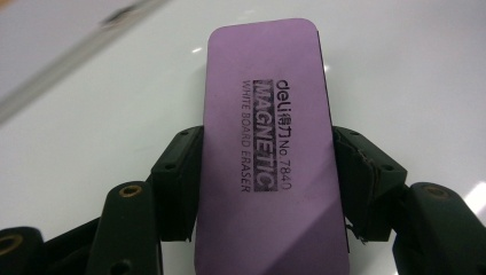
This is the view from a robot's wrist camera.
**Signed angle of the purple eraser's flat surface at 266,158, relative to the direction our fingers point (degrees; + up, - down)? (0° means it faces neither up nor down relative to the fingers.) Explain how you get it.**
Normal (right, down, forward): [-0.14, -0.36, -0.92]
Fingers: [0.00, -0.30, 0.95]
Result: 39

